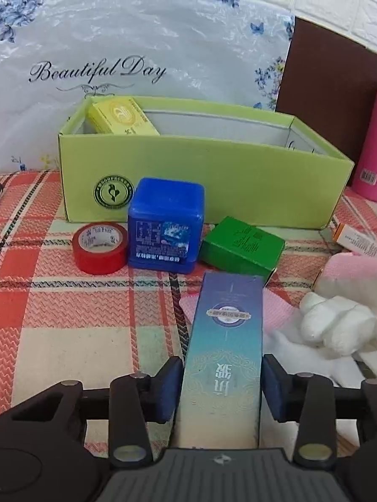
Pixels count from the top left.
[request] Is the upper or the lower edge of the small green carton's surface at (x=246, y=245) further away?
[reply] the upper edge
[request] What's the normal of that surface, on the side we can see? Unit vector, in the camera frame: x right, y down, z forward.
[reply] x=0.17, y=-0.80, z=-0.57
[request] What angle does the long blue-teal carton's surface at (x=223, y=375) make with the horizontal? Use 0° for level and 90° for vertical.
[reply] 9 degrees
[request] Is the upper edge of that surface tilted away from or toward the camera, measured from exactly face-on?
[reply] away from the camera
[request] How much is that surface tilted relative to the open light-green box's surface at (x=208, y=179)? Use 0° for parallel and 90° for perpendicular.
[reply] 84 degrees
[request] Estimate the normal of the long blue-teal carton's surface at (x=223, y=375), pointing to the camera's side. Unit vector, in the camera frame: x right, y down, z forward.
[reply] x=-0.03, y=-0.80, z=-0.59
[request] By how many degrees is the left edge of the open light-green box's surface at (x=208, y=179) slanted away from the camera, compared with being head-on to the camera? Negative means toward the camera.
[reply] -11
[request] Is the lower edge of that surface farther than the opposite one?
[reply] yes
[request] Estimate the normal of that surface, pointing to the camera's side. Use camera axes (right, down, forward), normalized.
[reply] x=0.13, y=0.66, z=-0.74
